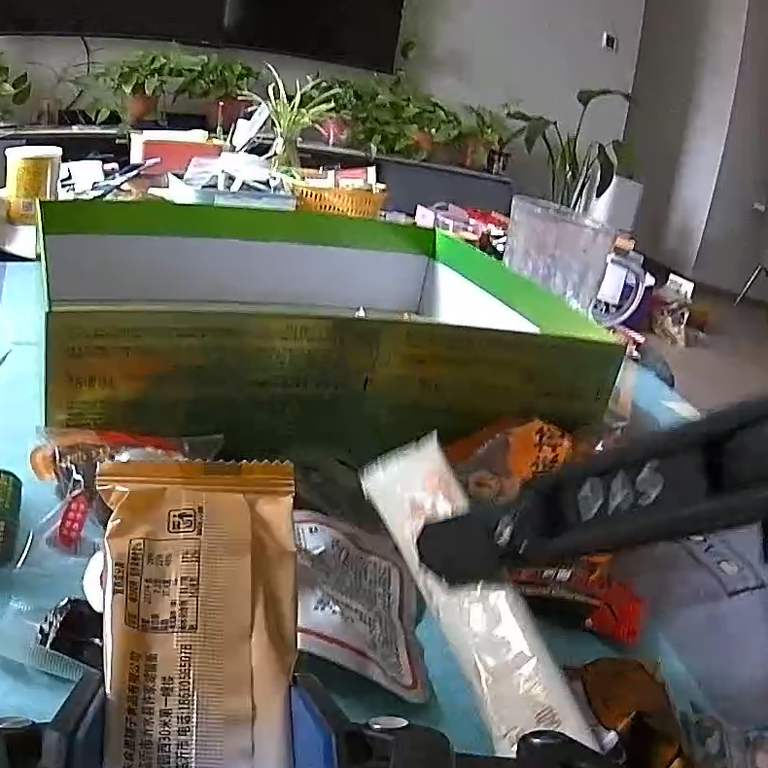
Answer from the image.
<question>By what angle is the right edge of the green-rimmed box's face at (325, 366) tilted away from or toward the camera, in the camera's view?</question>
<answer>23 degrees away from the camera</answer>
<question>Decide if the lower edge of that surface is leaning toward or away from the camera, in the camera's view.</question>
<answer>away from the camera</answer>
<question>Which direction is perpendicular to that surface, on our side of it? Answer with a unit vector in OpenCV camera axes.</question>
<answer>x=0.41, y=0.45, z=-0.79</answer>
